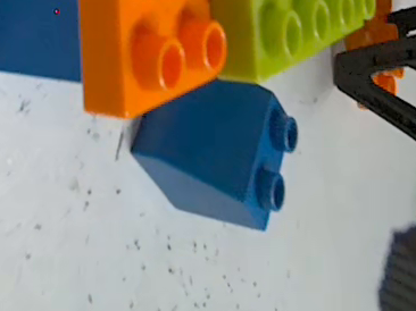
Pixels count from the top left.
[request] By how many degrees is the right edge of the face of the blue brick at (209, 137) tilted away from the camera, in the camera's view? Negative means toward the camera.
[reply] 1
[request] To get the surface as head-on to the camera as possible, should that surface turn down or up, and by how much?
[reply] Turn it down by 8 deg
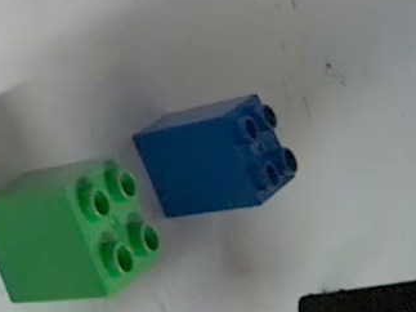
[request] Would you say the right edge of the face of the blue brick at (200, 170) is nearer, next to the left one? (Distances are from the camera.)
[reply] Yes
